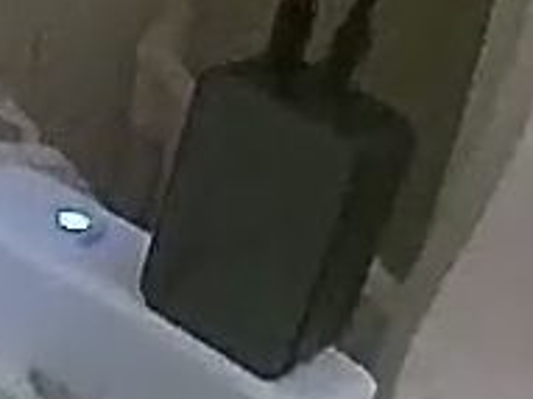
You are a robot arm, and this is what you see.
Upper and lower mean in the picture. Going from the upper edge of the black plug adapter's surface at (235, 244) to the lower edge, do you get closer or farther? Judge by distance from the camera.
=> farther
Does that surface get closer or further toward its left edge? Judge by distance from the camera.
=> further
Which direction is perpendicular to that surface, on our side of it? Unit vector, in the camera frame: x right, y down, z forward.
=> x=-0.41, y=0.24, z=-0.88
